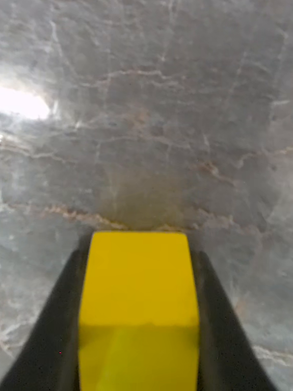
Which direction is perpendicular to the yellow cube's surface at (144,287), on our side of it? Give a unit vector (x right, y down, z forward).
[0.07, -0.74, -0.67]
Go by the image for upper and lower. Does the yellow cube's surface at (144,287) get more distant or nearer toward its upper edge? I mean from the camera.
more distant
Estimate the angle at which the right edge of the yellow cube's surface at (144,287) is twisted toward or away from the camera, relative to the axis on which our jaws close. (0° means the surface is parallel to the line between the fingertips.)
3 degrees away
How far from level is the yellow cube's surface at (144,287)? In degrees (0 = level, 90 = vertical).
84 degrees
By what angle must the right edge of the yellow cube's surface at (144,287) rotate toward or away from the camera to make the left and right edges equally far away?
turn it 5 degrees toward the camera
